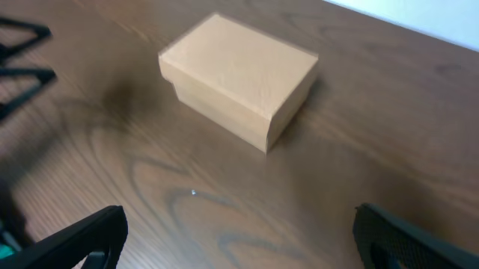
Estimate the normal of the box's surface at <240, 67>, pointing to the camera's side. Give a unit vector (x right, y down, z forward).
(-0.01, -0.52, -0.85)
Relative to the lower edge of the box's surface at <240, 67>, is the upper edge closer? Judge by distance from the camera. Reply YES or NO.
NO
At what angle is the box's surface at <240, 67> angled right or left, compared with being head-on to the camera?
left by 1°
